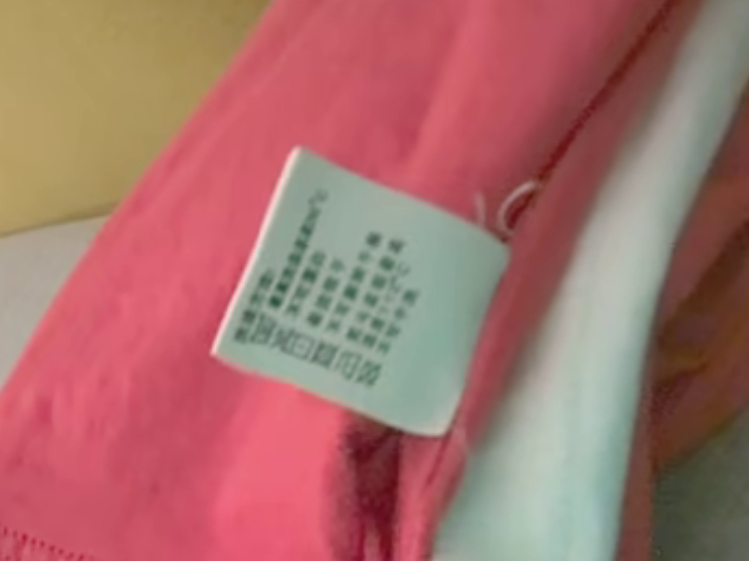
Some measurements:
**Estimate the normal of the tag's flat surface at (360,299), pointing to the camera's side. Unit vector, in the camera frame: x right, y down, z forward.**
x=0.28, y=-0.07, z=-0.96

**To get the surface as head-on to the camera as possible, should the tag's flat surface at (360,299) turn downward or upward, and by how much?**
turn it 3 deg down

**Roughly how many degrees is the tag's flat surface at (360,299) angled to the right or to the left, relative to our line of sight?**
16 deg right

